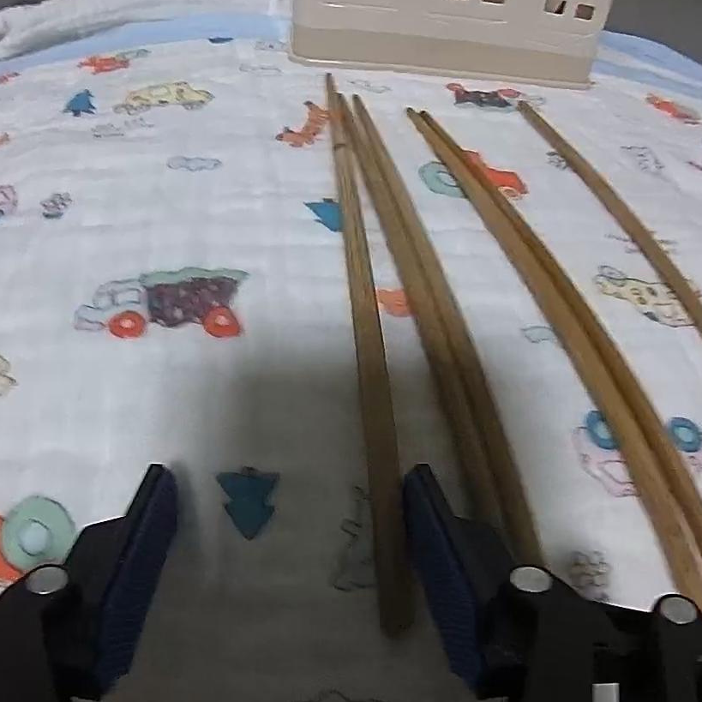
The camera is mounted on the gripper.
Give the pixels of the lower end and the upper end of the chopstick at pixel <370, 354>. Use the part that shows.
<396, 635> and <328, 74>
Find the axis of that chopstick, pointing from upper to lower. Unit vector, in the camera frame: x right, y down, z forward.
(0.08, 0.82, -0.57)
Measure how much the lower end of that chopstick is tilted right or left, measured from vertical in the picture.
7 deg right
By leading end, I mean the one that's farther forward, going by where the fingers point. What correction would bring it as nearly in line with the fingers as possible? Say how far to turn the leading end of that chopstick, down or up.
turn it 39 deg down
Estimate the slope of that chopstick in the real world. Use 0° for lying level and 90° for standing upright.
0 deg
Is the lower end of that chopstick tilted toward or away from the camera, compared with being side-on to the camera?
toward
